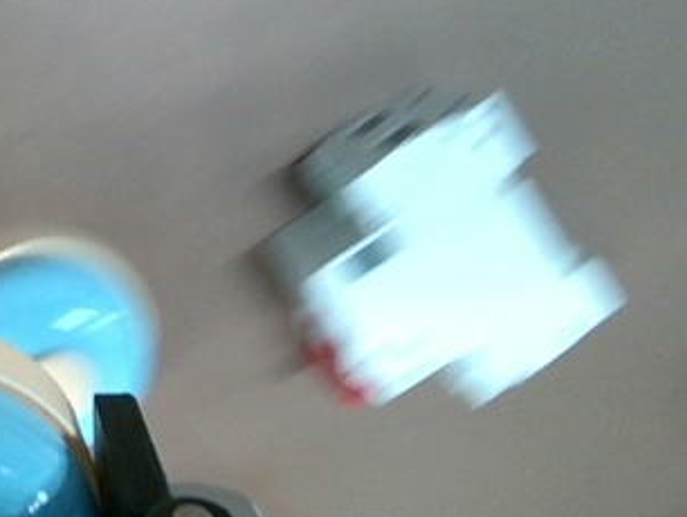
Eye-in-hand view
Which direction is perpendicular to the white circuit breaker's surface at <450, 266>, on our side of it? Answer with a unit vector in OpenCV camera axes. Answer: (0.41, 0.28, -0.87)
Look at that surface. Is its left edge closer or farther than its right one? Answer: closer
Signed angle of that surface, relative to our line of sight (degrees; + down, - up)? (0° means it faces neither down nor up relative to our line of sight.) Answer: 19
